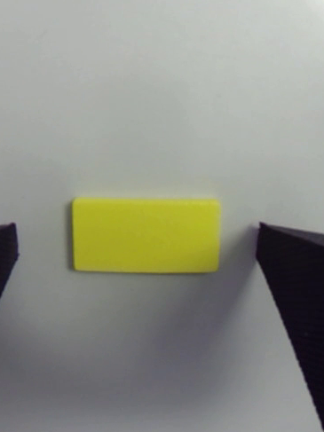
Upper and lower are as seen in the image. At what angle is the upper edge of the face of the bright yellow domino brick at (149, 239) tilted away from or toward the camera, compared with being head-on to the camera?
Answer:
16 degrees toward the camera
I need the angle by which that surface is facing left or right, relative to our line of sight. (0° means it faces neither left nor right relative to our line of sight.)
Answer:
1 degree right
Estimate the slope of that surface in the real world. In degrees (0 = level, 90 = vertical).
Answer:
1 degree
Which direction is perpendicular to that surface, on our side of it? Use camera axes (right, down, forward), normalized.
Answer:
(0.04, 0.23, -0.97)
